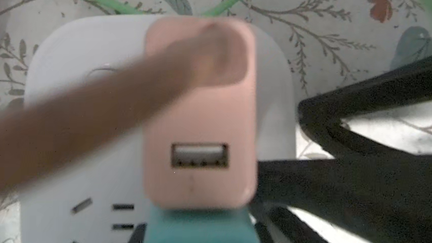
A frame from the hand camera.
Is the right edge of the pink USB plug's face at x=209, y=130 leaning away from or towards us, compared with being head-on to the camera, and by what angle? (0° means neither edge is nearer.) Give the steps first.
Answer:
Normal (right, down, forward): x=0.10, y=0.18, z=-0.98
Result: Away by 5°.
